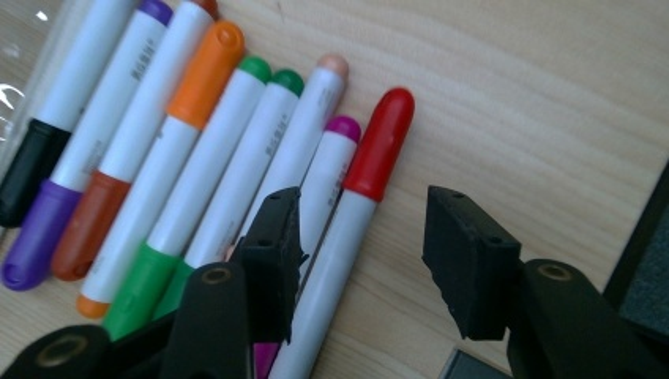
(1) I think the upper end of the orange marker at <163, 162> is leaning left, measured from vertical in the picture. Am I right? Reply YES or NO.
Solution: NO
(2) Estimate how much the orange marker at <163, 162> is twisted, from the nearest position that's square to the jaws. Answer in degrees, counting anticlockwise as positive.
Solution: -26
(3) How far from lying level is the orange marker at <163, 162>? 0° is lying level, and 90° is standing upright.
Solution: 1 degree
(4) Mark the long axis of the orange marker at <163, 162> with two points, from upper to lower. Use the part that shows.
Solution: <232, 23> and <88, 316>
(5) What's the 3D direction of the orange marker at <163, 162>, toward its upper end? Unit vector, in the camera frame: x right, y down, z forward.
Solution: x=0.41, y=-0.91, z=0.07
